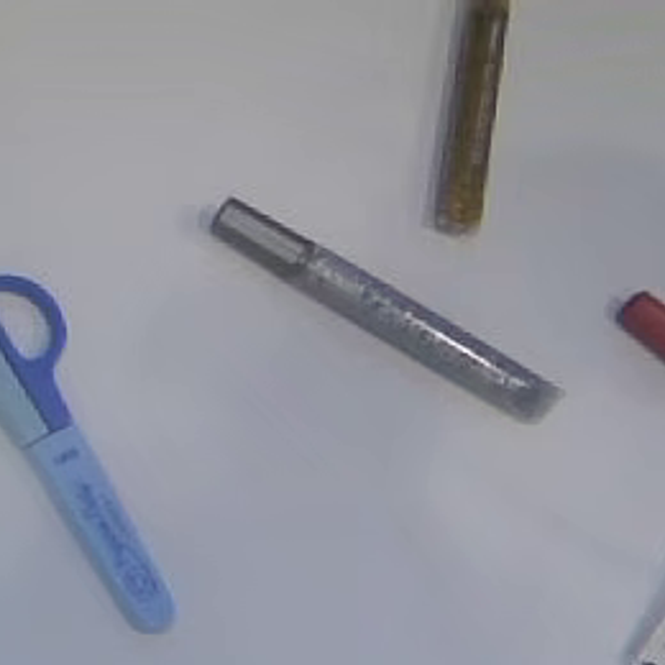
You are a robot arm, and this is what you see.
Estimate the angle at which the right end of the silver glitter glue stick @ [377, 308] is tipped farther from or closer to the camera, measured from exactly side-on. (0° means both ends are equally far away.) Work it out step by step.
Ends: right [546, 412]; left [219, 209]
Axis, left to right (right, down, forward): x=0.81, y=0.54, z=0.24
Result: farther by 15°
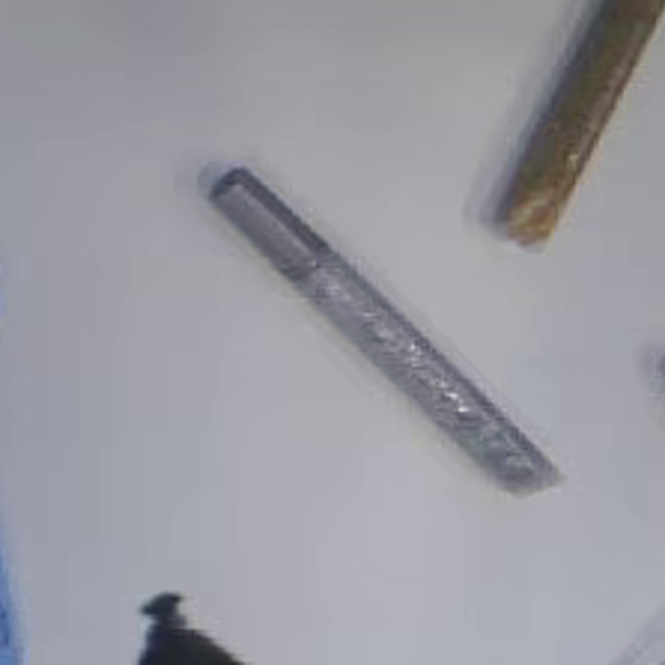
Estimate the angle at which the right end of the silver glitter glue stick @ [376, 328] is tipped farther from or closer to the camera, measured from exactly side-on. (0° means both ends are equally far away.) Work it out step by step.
Ends: right [541, 492]; left [223, 176]
Axis, left to right (right, down, forward): x=0.61, y=0.65, z=0.45
Result: farther by 28°
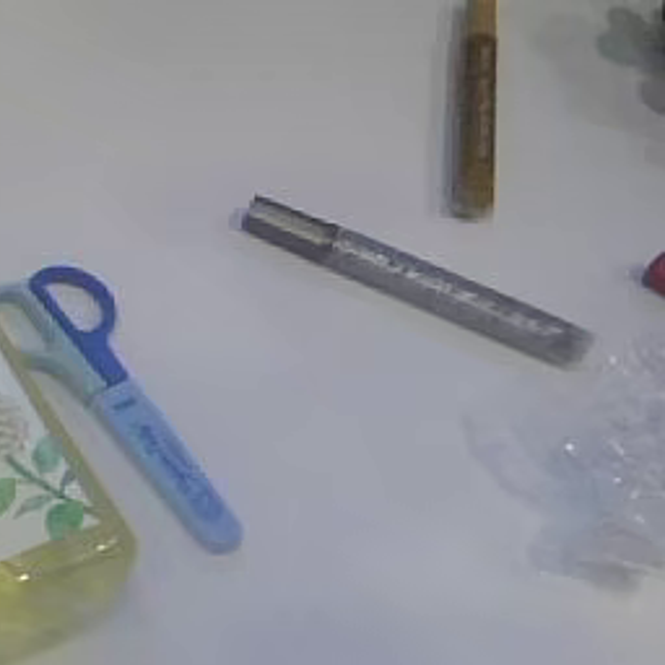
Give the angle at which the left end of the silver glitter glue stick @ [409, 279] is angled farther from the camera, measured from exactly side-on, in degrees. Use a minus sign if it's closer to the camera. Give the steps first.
Ends: left [247, 211]; right [585, 353]
Axis, right to left (right, down, forward): x=-0.89, y=-0.43, z=-0.10
Result: -8
